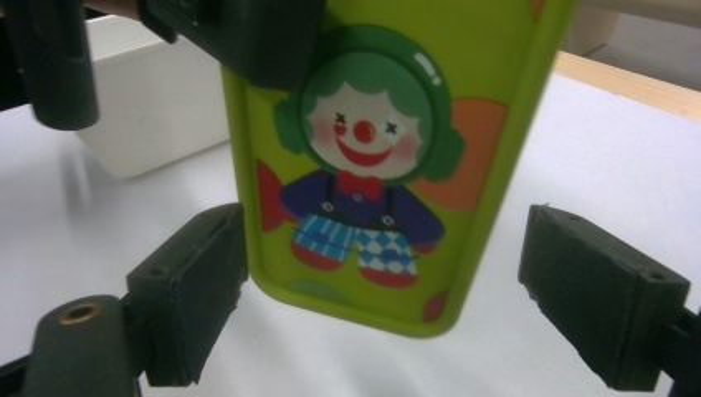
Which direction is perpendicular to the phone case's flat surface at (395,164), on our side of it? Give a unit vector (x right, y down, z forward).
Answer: (-0.27, 0.51, -0.82)
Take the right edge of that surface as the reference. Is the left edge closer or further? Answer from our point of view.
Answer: Further.
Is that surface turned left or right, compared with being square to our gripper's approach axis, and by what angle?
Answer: Left by 16 deg.
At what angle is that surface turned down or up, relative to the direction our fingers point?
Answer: Down by 15 deg.
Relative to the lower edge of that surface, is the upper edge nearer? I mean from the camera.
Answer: Yep.
